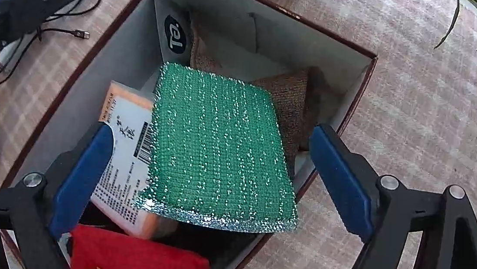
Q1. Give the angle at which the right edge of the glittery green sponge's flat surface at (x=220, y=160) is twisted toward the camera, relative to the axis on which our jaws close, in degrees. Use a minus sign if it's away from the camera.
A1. -16

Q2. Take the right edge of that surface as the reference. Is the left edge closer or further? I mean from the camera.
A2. Closer

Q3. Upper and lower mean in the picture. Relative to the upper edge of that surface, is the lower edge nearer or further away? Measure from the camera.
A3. Nearer

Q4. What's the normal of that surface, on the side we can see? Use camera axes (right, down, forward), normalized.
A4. [0.34, -0.60, -0.72]

